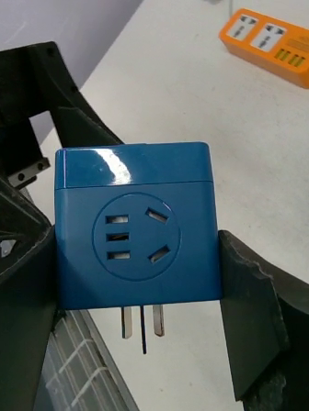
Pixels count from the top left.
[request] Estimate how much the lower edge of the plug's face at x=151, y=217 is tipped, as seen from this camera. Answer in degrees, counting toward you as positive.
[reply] 6
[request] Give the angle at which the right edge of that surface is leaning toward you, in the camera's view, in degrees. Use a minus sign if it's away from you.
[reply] -2
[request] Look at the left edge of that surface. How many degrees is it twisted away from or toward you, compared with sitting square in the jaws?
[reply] 3° toward me
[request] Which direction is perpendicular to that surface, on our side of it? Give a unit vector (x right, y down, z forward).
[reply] (0.05, -0.14, -0.99)
